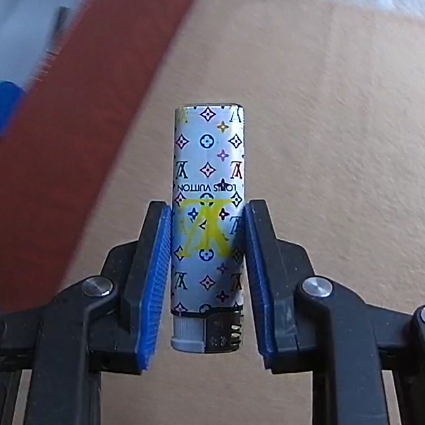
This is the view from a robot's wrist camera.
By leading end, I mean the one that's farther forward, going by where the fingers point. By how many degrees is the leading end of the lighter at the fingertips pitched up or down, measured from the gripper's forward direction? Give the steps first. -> Ends: upper 208,103; lower 207,353
Axis, lower to upper (right, down, forward): (0.00, -1.00, 0.08)
Fingers: (-0.02, -0.50, 0.87)
Result: up by 56°
